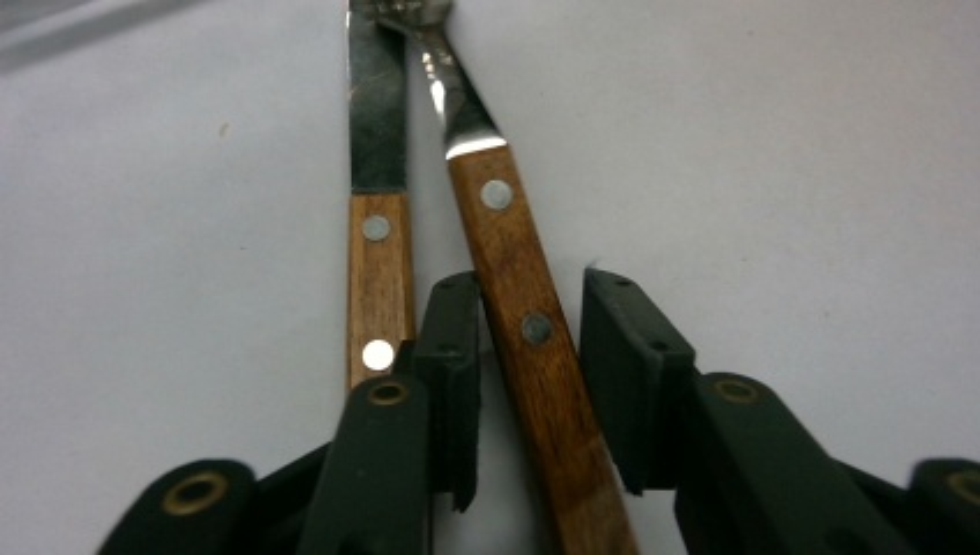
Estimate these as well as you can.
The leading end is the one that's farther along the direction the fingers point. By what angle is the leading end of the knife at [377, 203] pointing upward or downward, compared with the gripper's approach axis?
up by 49°
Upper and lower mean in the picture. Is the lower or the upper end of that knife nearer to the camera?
lower
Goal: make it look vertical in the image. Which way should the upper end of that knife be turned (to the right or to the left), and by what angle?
turn it right by 1°
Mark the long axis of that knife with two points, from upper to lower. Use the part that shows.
[373, 2] and [382, 385]
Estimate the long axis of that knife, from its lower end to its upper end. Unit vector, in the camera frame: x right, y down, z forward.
[-0.11, -0.91, 0.40]
